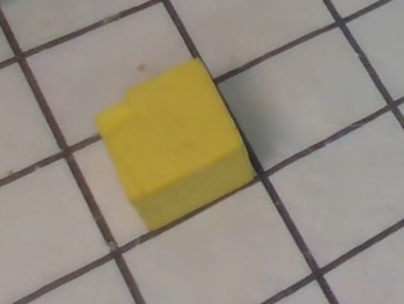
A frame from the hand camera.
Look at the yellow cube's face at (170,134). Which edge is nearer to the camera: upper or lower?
lower

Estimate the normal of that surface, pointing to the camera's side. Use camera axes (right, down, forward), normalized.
[-0.06, -0.33, -0.94]

